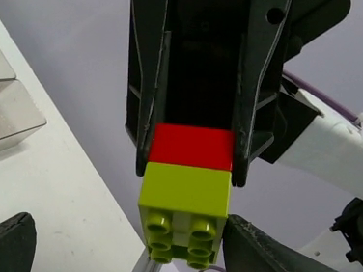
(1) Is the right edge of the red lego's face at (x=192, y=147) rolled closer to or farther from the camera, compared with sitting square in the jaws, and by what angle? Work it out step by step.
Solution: Normal (right, down, forward): (0.02, -0.64, -0.77)
Line between the fingertips: (1.00, 0.01, 0.10)
Result: 3° closer to the camera
